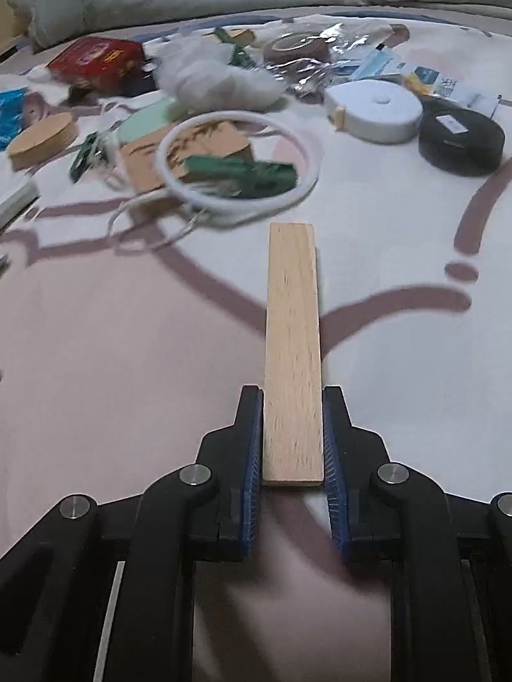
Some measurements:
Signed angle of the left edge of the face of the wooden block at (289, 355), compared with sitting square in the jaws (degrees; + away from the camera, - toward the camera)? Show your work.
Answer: Normal (right, down, forward): x=-0.16, y=-0.51, z=-0.84
Line between the fingertips: x=1.00, y=0.01, z=-0.09
Result: 5
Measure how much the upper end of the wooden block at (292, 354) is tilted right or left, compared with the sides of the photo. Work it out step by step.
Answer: Ends: upper (292, 223); lower (292, 485)
Result: 0 deg.
